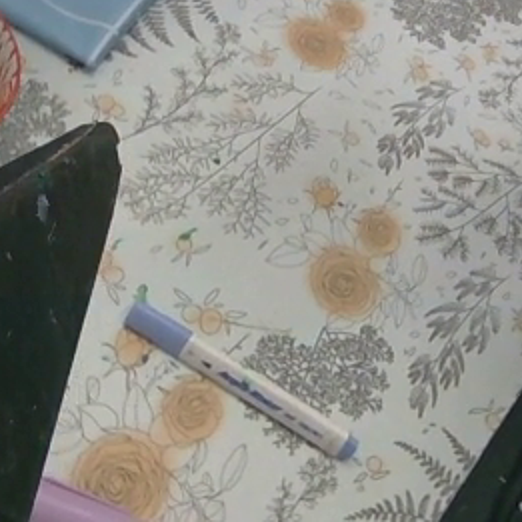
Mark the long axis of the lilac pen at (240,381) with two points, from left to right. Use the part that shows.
(129,310) and (354,453)
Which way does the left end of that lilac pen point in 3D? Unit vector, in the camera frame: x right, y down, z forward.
x=-0.85, y=-0.53, z=-0.03
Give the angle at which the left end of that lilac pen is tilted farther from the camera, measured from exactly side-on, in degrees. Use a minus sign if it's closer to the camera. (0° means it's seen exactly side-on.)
-5
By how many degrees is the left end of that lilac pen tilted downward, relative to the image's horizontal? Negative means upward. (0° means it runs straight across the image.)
-33
